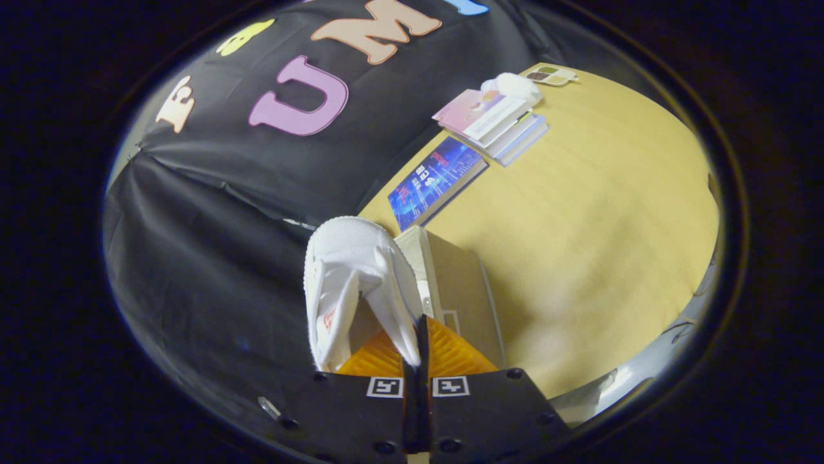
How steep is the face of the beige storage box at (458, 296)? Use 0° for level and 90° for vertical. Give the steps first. Normal (right, down, forward): x=0.75, y=-0.43, z=-0.50
Up: x=-0.69, y=-0.37, z=-0.63
Result: 87°
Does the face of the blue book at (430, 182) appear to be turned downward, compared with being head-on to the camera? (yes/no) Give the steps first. Normal (right, down, forward): x=-0.69, y=-0.35, z=-0.64
Result: No
